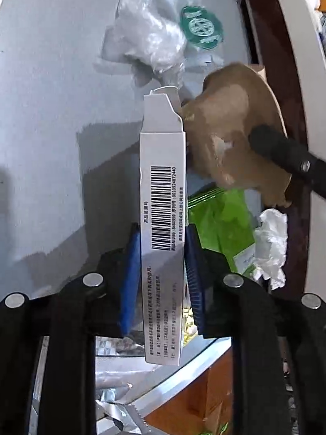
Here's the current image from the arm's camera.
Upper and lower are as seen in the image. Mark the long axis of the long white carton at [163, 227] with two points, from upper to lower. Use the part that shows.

[162, 87] and [162, 365]

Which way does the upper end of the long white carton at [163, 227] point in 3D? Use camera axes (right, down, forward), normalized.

[0.00, -0.97, -0.25]

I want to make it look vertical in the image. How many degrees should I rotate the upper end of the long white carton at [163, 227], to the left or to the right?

0 degrees

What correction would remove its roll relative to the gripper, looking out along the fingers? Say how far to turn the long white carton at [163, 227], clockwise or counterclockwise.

Turn it CW by 1 degree

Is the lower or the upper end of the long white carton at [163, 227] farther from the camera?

Lower

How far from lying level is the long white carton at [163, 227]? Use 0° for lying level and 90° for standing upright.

5 degrees

